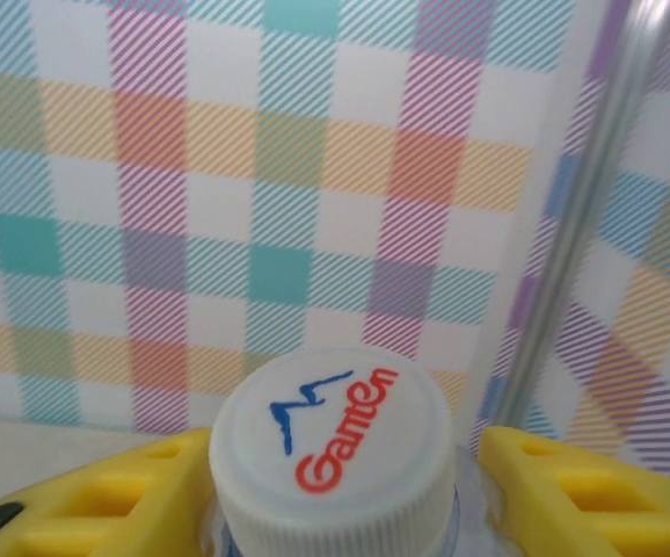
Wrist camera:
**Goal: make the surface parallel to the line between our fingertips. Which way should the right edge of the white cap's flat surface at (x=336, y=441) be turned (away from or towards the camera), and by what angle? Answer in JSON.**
{"turn": "away", "degrees": 1}

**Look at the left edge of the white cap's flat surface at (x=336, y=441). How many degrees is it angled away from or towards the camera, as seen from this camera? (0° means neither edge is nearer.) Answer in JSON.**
{"direction": "away", "degrees": 4}

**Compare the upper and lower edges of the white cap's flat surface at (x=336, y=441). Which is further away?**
upper

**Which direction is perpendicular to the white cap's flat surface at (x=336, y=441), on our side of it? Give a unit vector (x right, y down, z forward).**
x=-0.05, y=-0.83, z=-0.56

